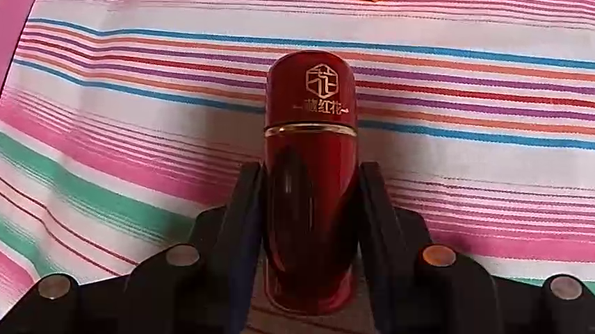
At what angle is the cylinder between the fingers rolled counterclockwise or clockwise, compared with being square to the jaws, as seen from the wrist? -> clockwise by 2°
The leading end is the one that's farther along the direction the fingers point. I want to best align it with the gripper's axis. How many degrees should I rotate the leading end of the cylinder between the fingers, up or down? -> turn it down by 53°
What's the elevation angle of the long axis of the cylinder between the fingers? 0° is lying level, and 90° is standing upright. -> 6°
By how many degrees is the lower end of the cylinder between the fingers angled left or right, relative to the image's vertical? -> left by 1°
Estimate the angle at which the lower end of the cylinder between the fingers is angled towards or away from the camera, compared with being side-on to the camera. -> towards by 6°
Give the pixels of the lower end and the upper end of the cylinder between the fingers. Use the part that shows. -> (306, 314) and (312, 51)
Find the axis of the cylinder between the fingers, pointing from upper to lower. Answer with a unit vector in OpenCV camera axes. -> [-0.03, 0.99, -0.13]
